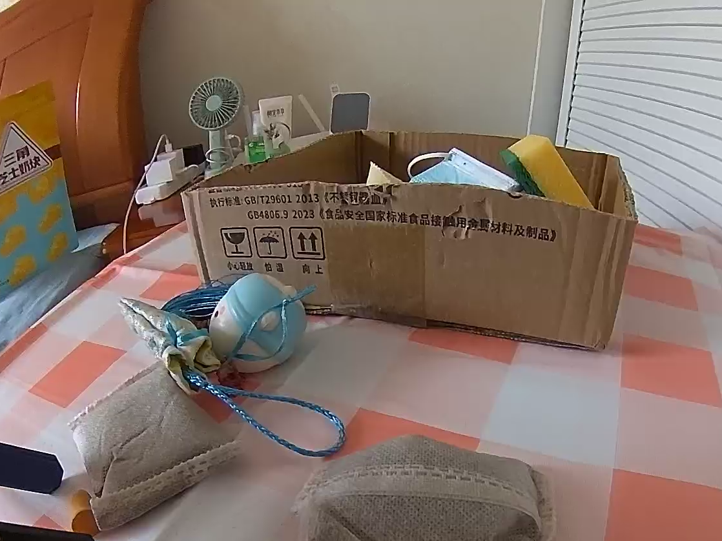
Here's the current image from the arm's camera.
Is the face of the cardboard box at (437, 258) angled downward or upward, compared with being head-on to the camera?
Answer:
Downward.
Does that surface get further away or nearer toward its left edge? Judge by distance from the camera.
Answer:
Further away.
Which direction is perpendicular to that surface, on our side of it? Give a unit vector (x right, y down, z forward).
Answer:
x=-0.38, y=0.41, z=-0.83
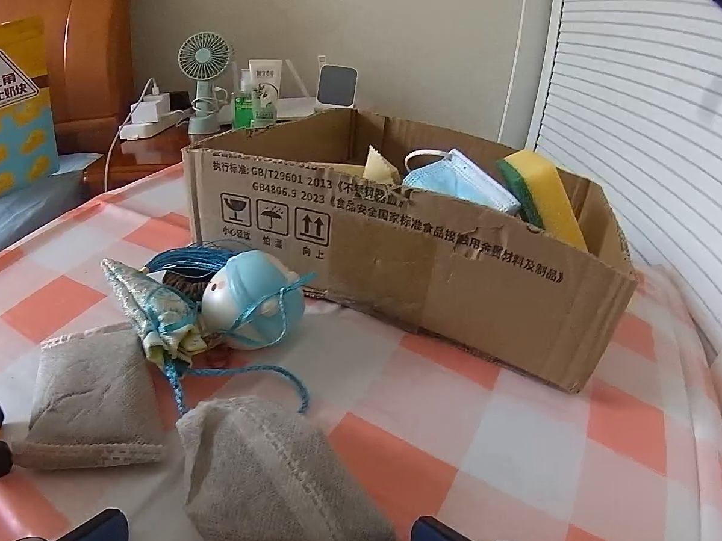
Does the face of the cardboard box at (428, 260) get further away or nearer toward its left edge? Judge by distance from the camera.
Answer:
Further away.
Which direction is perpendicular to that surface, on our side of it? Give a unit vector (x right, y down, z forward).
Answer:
x=-0.37, y=0.43, z=-0.82
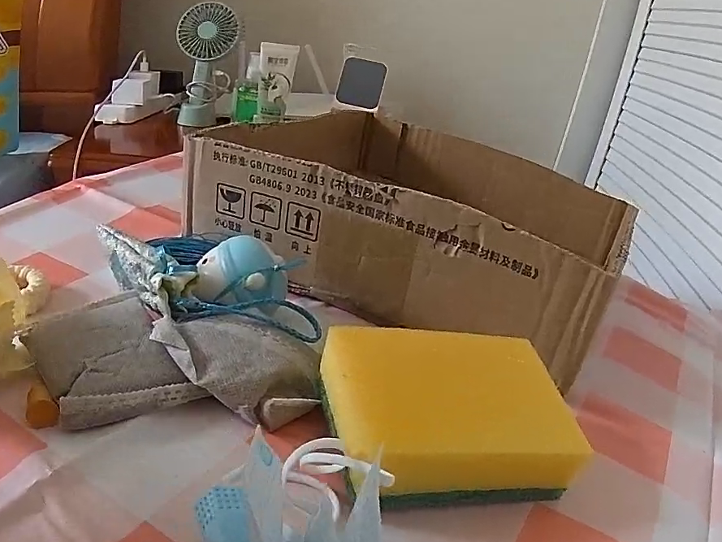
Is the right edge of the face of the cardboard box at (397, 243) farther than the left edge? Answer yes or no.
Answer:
No.
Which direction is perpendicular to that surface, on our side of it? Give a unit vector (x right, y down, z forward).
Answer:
x=-0.43, y=0.31, z=-0.85
